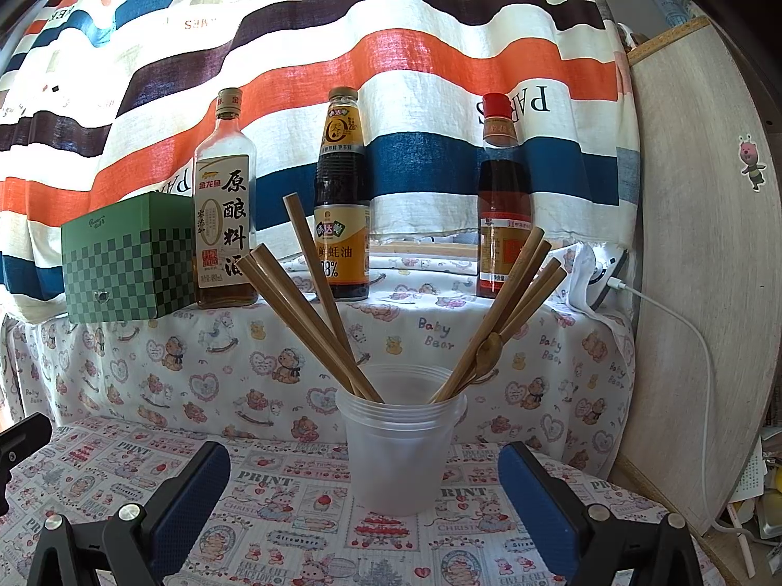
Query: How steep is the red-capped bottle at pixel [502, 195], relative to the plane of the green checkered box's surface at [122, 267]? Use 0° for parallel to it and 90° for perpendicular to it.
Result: 6 degrees
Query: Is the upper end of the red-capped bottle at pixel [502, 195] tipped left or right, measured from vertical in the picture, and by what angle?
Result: right by 1 degree
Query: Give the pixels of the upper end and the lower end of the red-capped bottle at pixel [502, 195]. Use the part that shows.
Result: [500, 93] and [495, 298]
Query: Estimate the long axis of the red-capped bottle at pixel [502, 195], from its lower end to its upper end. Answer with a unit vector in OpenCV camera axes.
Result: [0.09, -0.99, -0.05]
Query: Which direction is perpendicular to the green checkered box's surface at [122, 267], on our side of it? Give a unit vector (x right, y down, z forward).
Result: [0.06, 0.17, -0.98]
